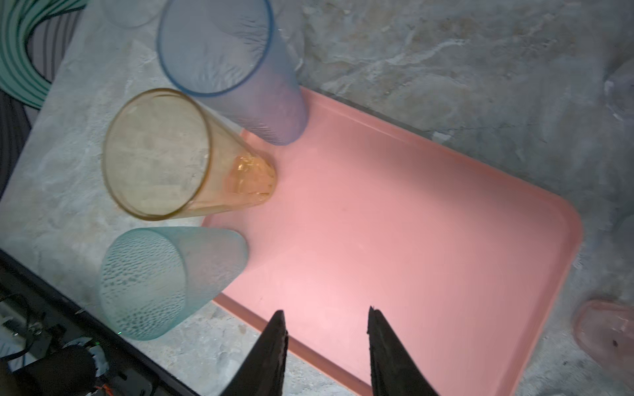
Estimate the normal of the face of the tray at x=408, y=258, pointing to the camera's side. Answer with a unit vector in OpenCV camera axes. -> [-0.15, -0.06, -0.99]
